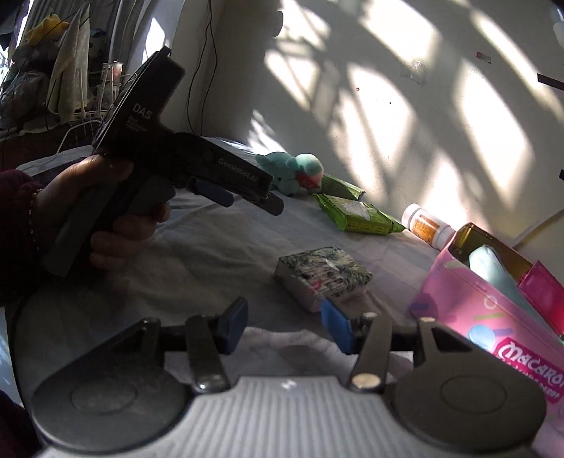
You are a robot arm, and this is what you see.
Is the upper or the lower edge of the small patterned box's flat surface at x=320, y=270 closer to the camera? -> The lower edge.
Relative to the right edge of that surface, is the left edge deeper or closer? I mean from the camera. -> Closer.
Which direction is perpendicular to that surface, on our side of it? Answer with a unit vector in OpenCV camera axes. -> x=0.24, y=-0.83, z=-0.51
